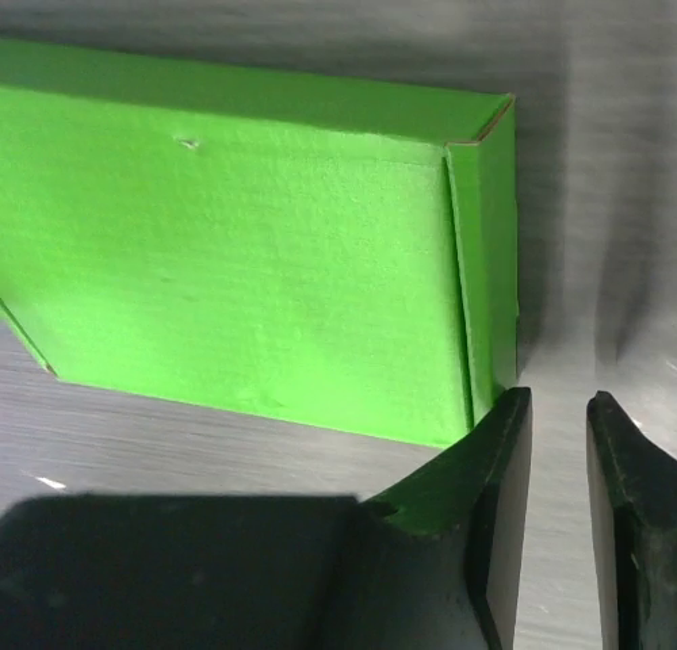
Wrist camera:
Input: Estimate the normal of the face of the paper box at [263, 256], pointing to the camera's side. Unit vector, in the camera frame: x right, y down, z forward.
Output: [-0.45, 0.61, -0.65]
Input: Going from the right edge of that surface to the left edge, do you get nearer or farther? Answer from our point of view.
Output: farther
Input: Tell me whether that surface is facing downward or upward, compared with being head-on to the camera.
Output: downward
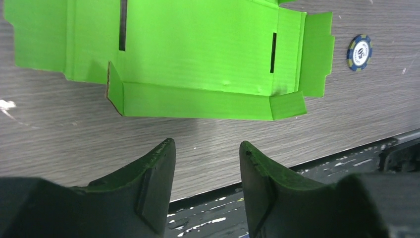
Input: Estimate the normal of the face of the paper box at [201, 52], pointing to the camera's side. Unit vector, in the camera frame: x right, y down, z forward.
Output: [0.40, 0.18, -0.90]
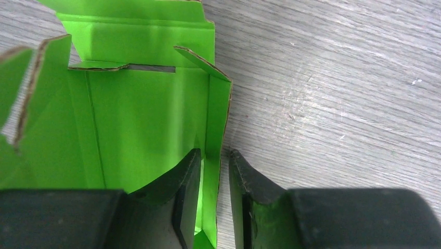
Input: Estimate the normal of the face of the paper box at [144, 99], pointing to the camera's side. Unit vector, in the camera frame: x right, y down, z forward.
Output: [0.00, 0.35, -0.94]
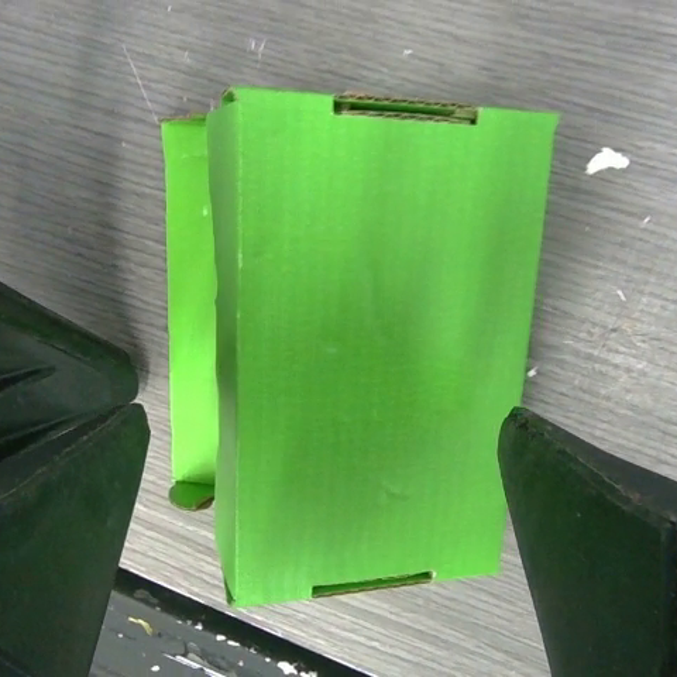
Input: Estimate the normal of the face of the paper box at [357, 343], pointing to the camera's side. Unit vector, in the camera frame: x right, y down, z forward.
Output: [0.26, 0.22, -0.94]
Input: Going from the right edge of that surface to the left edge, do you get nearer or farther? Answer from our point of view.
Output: nearer
